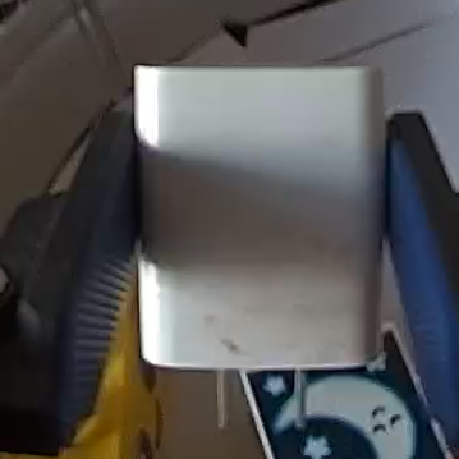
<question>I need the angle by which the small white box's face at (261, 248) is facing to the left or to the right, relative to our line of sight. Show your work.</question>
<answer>Normal (right, down, forward): (-0.06, 0.36, -0.93)
Result: 1° left</answer>
